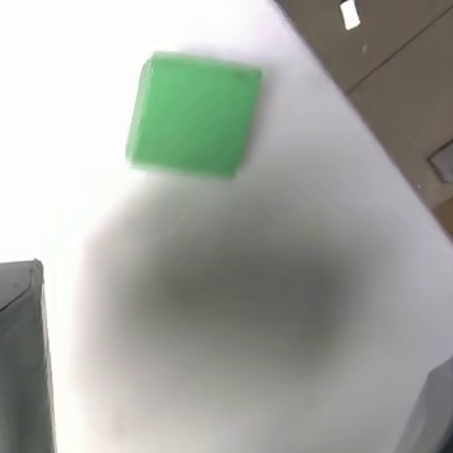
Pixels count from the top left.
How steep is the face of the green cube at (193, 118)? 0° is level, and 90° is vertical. 2 deg.
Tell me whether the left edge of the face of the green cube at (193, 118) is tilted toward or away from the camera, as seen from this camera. Toward.
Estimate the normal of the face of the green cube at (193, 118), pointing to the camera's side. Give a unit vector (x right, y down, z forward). (0.27, 0.17, -0.95)
